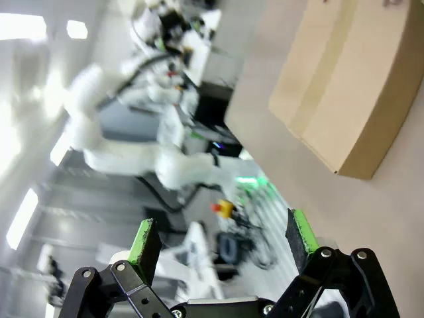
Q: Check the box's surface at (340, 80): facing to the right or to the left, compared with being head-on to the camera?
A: left
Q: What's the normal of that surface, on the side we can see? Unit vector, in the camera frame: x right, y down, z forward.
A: x=-0.93, y=-0.12, z=-0.35
